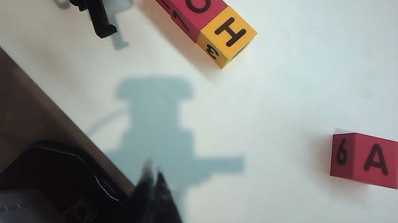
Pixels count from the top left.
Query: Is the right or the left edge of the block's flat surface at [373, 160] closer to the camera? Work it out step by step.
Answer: Normal (right, down, forward): (0.08, -0.10, -0.99)
Result: Left
